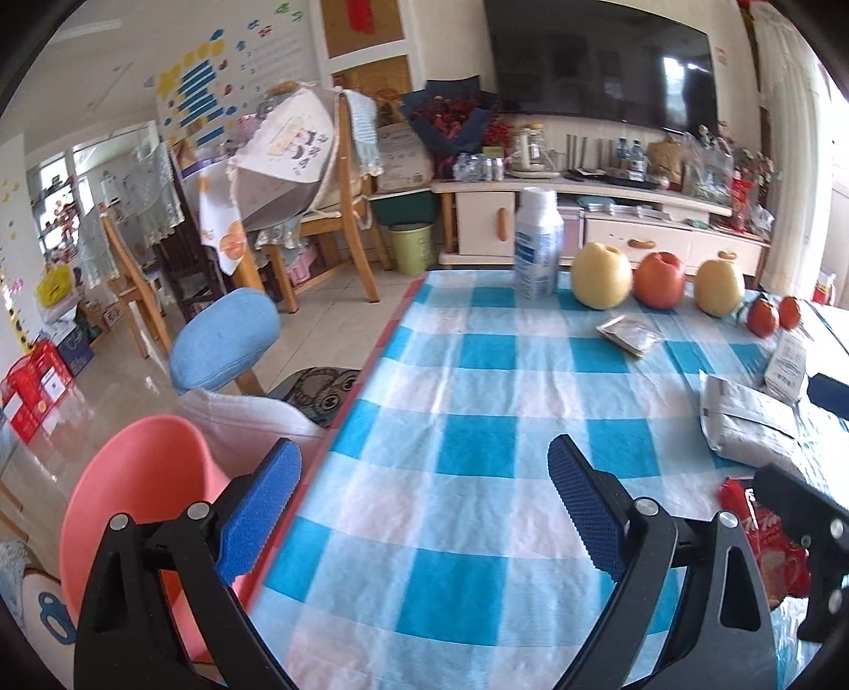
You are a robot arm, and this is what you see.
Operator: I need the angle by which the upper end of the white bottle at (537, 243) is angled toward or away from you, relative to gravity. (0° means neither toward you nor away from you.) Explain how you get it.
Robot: Ends: upper (538, 187); lower (535, 299)
Axis, lower to upper (right, down, forward): x=-0.09, y=-0.84, z=-0.54
Up: x=-0.12, y=-0.80, z=-0.59
Result: Away by 4°
